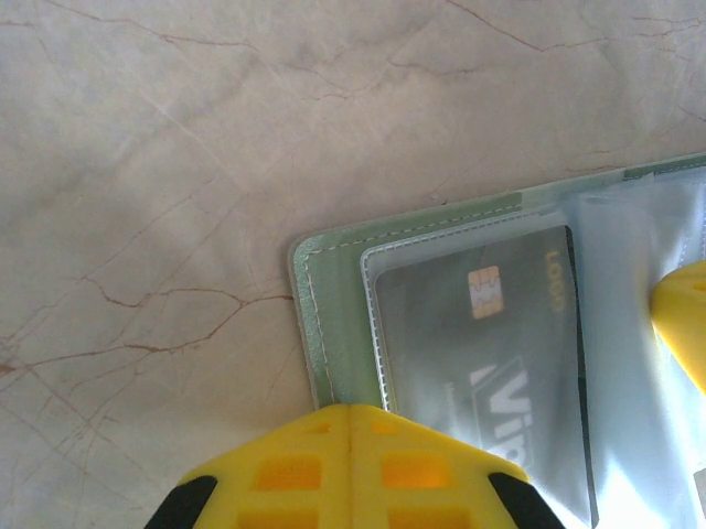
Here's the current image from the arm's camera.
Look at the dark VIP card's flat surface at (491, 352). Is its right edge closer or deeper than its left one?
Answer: deeper
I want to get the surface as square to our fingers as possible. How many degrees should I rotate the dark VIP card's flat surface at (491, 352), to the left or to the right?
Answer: turn it left by 23 degrees
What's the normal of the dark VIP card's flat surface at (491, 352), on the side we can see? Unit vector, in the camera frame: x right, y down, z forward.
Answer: (0.37, 0.02, -0.93)
